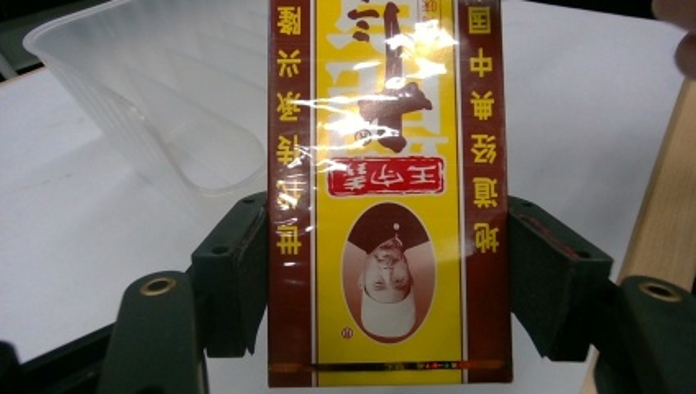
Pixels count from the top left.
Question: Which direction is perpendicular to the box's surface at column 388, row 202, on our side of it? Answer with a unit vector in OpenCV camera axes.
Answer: x=0.02, y=-0.02, z=-1.00

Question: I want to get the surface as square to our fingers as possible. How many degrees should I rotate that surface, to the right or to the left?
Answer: turn it to the left by 1°

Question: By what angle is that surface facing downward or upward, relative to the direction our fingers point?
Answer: upward by 20°

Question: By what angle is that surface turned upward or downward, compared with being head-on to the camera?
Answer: 0°

